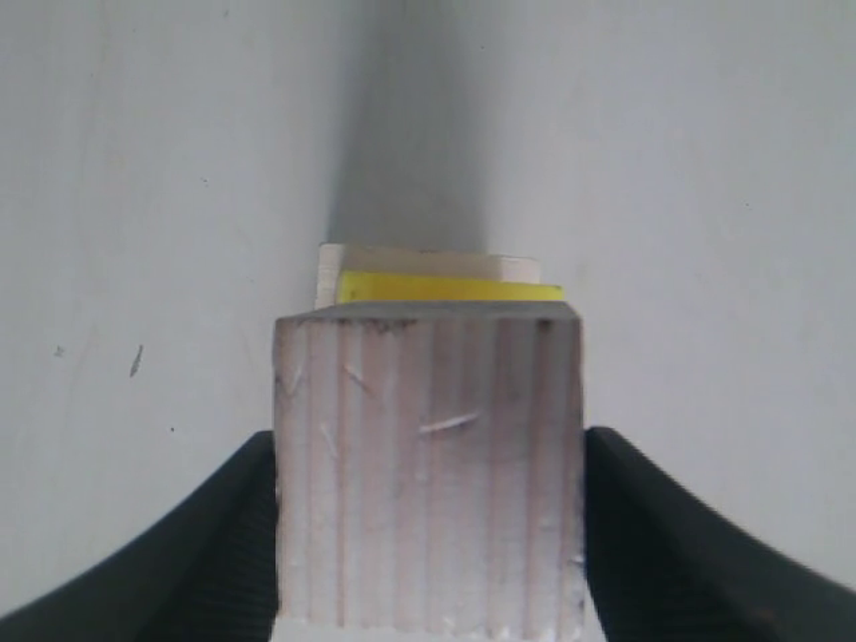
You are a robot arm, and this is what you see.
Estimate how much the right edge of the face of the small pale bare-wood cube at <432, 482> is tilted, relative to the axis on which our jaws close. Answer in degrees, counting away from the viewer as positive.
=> -8
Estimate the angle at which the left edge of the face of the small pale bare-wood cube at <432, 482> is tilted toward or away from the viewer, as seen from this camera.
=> Away by 6°
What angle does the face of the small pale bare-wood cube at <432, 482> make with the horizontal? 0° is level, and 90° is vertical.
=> 14°
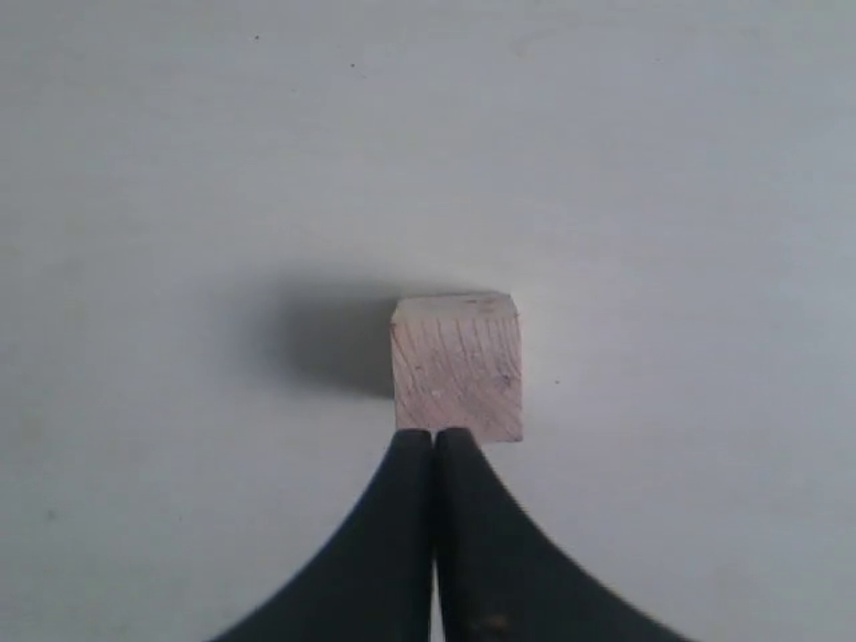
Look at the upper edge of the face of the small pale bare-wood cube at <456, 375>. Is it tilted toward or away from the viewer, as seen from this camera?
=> Toward
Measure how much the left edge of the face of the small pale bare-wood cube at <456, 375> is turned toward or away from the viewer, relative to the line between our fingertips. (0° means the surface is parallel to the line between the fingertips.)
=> Away by 2°
